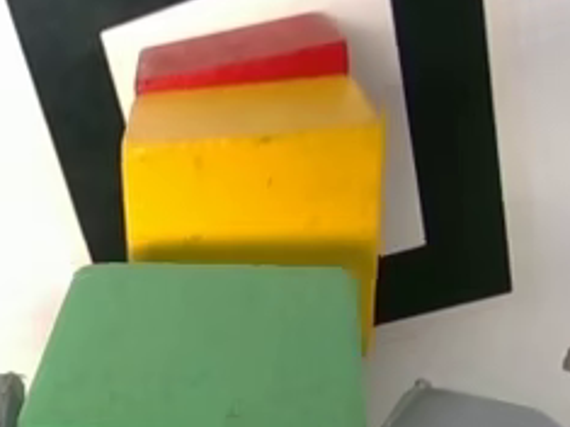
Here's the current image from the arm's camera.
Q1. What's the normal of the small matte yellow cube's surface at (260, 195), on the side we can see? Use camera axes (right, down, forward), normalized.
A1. (0.04, 0.18, -0.98)

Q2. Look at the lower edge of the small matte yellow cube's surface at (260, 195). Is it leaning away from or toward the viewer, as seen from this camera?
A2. Away from the viewer.

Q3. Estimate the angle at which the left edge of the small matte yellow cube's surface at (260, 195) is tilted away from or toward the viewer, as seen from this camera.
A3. Toward the viewer by 1 degree.

